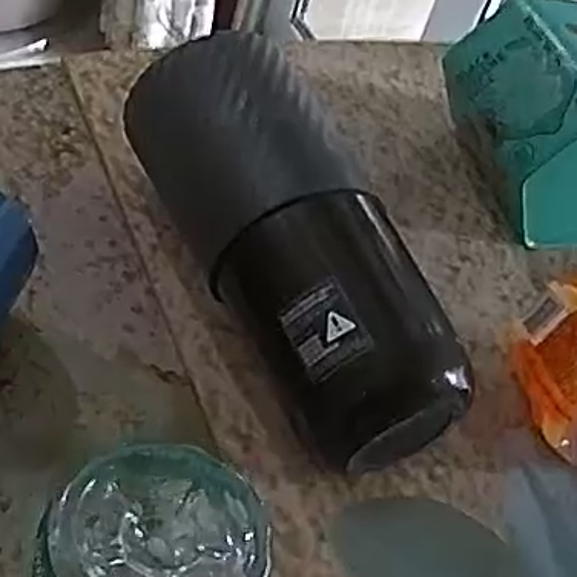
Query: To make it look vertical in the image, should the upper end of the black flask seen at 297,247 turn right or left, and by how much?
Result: turn it 30° right
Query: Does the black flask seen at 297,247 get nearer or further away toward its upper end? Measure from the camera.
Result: further away
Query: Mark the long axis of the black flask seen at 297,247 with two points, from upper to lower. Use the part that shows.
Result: 177,46 and 410,453
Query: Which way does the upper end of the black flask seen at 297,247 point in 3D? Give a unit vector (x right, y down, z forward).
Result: x=-0.43, y=-0.80, z=0.43
